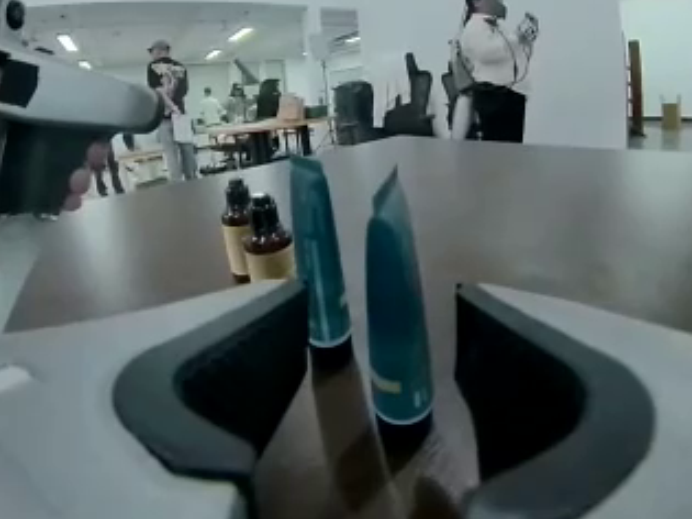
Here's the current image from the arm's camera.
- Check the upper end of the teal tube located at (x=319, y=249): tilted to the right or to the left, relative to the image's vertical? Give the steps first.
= Ends: upper (x=303, y=158); lower (x=338, y=346)
Result: left
